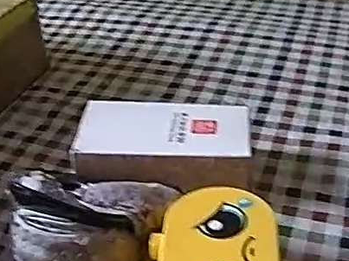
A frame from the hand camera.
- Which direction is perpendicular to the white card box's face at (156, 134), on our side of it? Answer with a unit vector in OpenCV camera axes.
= [-0.04, -0.81, -0.58]
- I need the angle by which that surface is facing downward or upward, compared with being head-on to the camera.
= 54 deg up
